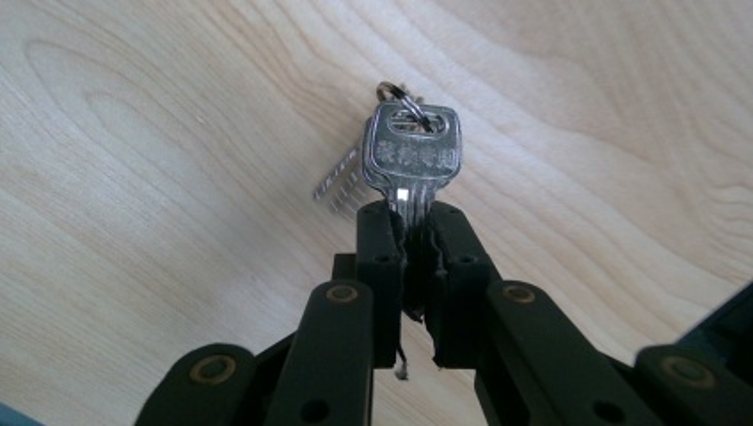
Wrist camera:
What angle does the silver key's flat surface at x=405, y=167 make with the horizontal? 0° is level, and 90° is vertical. 12 degrees.
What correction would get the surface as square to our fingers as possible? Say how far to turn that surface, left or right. Turn it right by 2 degrees.
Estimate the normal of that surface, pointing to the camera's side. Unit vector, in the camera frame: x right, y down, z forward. (-0.02, 0.14, -0.99)
